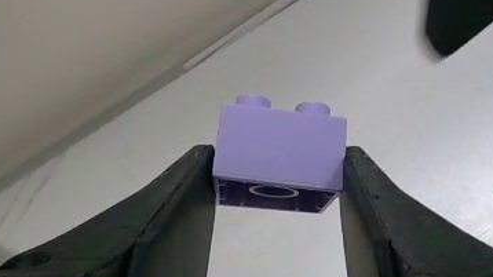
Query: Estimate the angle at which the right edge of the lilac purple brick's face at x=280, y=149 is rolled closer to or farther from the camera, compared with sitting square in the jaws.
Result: 5 degrees farther
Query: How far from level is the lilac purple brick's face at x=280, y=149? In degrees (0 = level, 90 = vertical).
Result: 25 degrees
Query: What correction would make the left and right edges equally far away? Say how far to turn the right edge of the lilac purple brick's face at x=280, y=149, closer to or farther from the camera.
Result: Turn it 3 degrees closer to the camera
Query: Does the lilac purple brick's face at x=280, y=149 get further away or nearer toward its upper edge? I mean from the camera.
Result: Further away
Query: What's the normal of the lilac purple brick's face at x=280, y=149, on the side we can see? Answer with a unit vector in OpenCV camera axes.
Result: [0.00, -0.19, -0.98]
